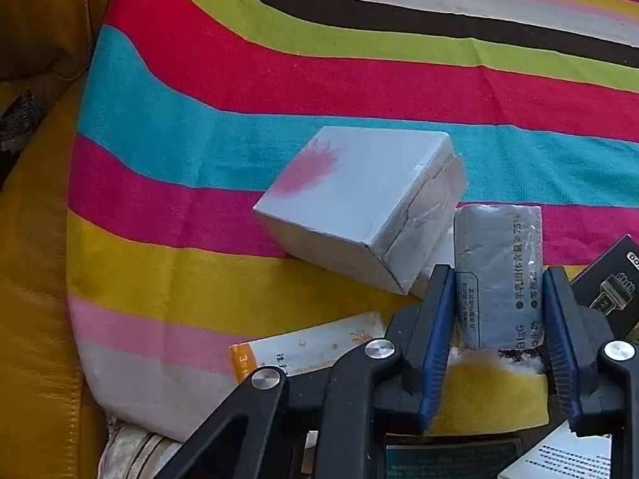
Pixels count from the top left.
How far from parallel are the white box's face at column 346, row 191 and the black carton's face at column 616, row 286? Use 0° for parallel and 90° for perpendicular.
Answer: 30 deg
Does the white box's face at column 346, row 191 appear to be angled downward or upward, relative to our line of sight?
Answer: Up
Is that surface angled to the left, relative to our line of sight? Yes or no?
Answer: Yes
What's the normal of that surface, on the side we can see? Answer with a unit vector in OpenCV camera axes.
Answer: x=-0.54, y=-0.60, z=-0.59
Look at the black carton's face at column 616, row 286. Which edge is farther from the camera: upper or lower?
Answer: Upper
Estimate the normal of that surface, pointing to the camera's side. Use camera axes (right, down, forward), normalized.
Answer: x=-0.14, y=-0.42, z=-0.89
